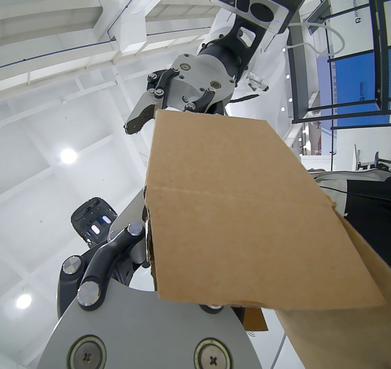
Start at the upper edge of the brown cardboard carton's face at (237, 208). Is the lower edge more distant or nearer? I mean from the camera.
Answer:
Nearer
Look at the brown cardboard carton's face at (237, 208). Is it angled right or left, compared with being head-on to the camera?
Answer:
Right
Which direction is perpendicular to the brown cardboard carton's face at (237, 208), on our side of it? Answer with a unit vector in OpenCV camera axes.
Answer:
[0.20, -0.66, -0.72]
